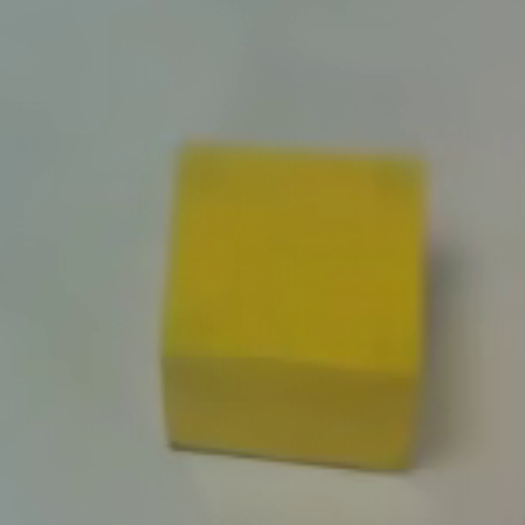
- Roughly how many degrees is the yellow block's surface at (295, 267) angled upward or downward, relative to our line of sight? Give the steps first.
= Normal (right, down, forward): x=0.01, y=-0.50, z=-0.87
Result: 30° upward
